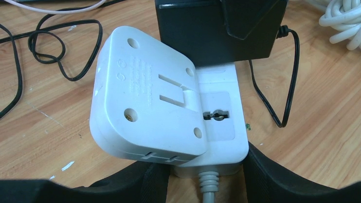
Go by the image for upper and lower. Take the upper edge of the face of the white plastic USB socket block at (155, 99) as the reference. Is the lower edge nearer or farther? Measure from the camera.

nearer

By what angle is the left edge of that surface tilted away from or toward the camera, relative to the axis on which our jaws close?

40° toward

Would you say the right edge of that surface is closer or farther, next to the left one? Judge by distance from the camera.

farther

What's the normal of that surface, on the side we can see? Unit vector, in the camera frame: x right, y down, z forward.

x=0.56, y=-0.50, z=-0.66

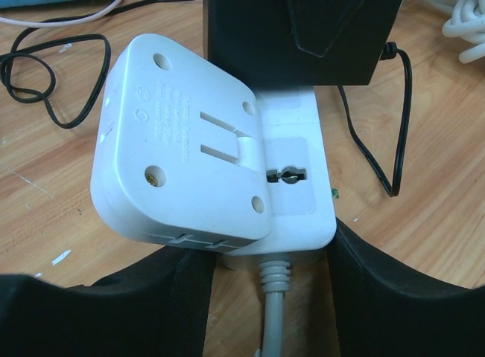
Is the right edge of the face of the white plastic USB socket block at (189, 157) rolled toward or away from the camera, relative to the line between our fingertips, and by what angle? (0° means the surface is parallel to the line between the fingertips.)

47° away

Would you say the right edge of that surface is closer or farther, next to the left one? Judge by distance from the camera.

farther

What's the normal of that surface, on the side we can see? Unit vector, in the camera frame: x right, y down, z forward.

x=0.67, y=-0.39, z=-0.63

